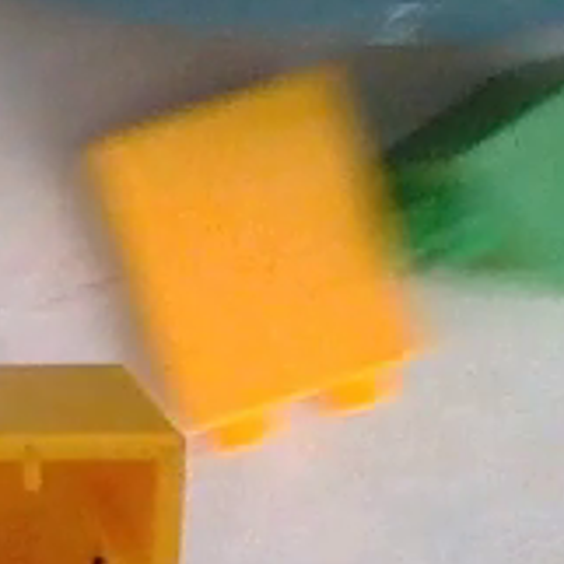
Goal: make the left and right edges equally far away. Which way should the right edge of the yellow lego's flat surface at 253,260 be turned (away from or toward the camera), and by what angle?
Turn it 17° toward the camera.
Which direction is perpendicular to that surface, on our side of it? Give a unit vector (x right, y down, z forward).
[0.31, 0.02, -0.95]
